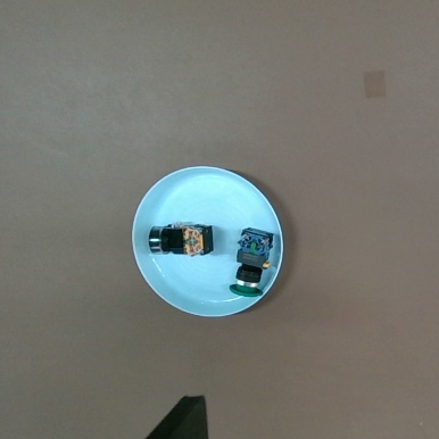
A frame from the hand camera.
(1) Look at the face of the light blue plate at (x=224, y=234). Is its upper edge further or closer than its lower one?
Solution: Closer
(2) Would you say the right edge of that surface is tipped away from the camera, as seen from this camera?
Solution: Nope
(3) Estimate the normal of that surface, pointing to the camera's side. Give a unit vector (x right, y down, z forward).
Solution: x=-0.35, y=0.13, z=-0.93
